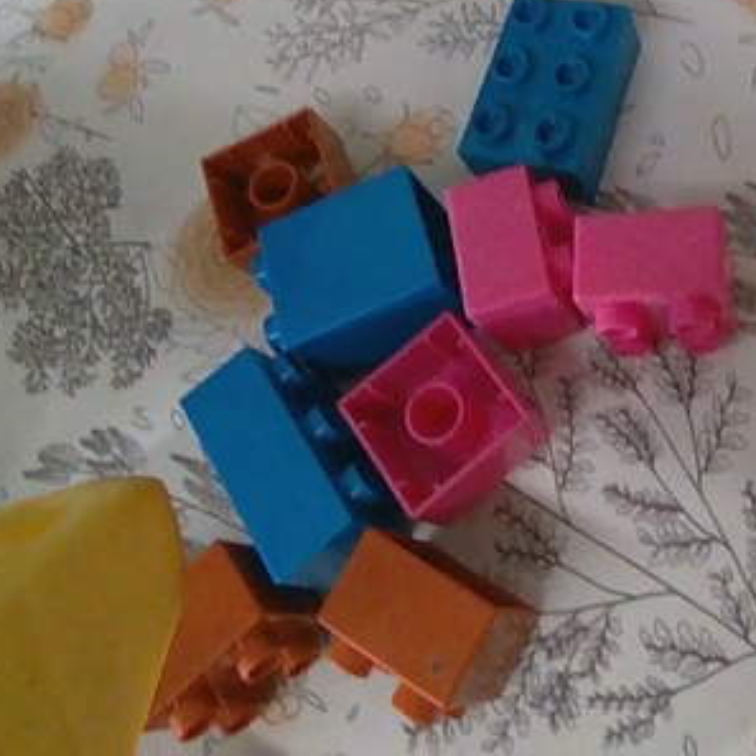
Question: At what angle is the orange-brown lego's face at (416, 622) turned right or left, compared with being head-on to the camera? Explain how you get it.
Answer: Normal (right, down, forward): x=-0.38, y=-0.27, z=-0.88
Result: 20 degrees left

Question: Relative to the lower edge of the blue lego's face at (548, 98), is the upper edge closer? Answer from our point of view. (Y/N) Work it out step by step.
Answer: Normal (right, down, forward): x=-0.40, y=-0.25, z=-0.88
Result: N

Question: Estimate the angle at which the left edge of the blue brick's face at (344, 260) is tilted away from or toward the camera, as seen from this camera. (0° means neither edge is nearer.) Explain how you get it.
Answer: Normal (right, down, forward): x=-0.40, y=-0.23, z=-0.89
Result: 26 degrees away from the camera

